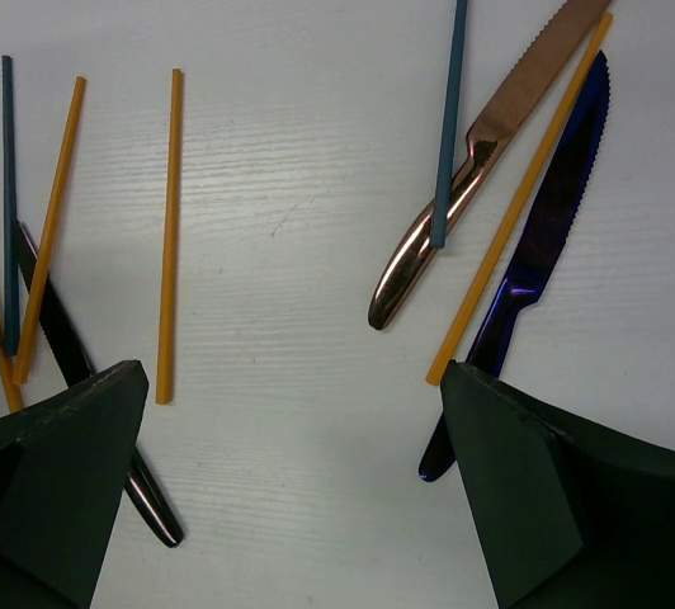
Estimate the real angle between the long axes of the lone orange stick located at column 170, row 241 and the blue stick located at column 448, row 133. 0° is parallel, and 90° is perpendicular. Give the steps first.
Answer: Ends: lower column 164, row 404; upper column 178, row 69
Axis, upper to lower (right, down, forward): x=-0.05, y=1.00, z=0.02
Other ends: upper column 462, row 0; lower column 436, row 249
Other axis, lower to upper: x=0.12, y=-0.99, z=0.04
Result: 6°
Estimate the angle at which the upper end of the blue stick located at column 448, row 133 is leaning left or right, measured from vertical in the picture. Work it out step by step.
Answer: Ends: upper column 462, row 0; lower column 436, row 249
Result: right by 6°
